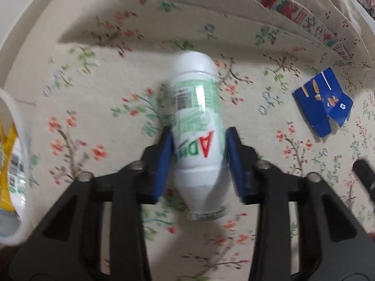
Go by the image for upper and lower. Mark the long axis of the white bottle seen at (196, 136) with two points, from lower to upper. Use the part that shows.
(204, 220) and (188, 50)
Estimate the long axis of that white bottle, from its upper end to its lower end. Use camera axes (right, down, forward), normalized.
[0.07, 0.98, -0.20]
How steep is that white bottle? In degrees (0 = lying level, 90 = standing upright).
3°
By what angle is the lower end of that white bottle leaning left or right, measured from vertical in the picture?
5° right
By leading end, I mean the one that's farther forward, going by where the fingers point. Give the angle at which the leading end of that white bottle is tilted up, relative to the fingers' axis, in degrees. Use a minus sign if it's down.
46
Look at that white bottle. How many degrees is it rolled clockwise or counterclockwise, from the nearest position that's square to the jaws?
8° counterclockwise
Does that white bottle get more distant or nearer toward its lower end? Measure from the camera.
nearer
